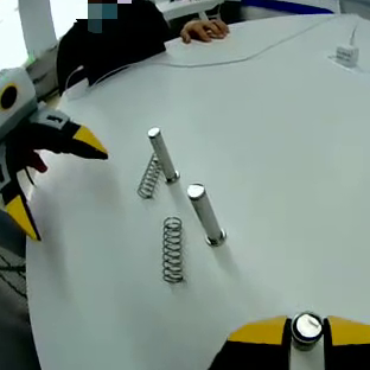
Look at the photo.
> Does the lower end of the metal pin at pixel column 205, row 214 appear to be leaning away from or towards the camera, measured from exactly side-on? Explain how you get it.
Ends: lower column 219, row 244; upper column 193, row 183
Axis, upper to lower (right, down, forward): x=0.30, y=0.67, z=0.68
Result: Away from the camera
